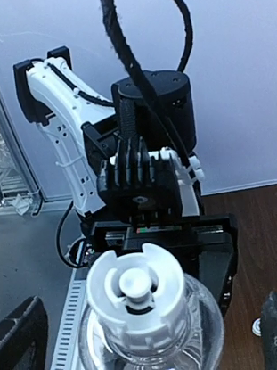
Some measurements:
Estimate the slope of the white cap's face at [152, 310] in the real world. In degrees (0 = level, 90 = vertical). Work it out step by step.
Normal (right, down, forward): (-0.09, -0.46, -0.88)
Up: (-0.20, -0.77, -0.60)
Result: 26°

